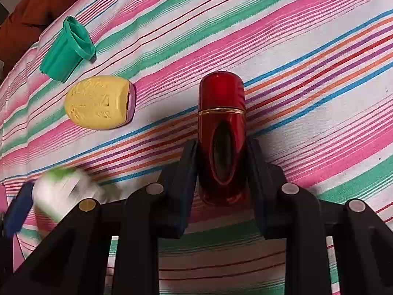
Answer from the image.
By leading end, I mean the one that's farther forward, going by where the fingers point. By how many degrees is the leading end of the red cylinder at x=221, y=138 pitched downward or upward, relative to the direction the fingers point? 56 degrees up
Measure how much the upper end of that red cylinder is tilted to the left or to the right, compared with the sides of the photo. 1 degree left
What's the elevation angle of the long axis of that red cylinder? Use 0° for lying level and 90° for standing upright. 1 degree
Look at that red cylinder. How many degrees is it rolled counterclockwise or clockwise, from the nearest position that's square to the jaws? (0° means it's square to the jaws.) 2 degrees CCW
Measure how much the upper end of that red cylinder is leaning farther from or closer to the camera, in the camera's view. 7 degrees farther
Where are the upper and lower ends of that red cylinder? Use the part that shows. x=219, y=71 and x=223, y=204
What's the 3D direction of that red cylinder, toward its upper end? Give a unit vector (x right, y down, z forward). [0.00, -1.00, 0.07]
